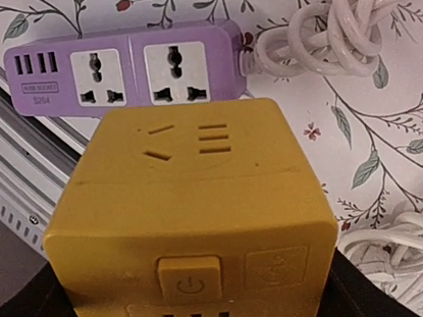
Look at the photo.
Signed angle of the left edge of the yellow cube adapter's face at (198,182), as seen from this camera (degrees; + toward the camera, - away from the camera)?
-5
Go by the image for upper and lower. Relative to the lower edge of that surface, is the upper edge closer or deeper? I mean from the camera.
deeper
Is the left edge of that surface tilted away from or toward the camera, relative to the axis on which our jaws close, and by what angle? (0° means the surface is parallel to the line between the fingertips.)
2 degrees away from the camera
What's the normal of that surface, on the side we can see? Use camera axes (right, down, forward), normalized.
[-0.04, -0.81, -0.58]
